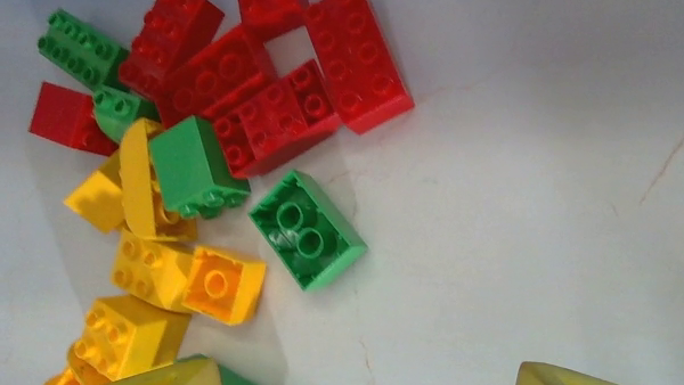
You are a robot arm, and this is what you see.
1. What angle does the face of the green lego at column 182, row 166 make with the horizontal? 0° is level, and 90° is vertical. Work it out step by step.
Normal (right, down, forward): [-0.38, -0.13, -0.92]
Up: [-0.39, -0.13, -0.91]
Result: 1 degree
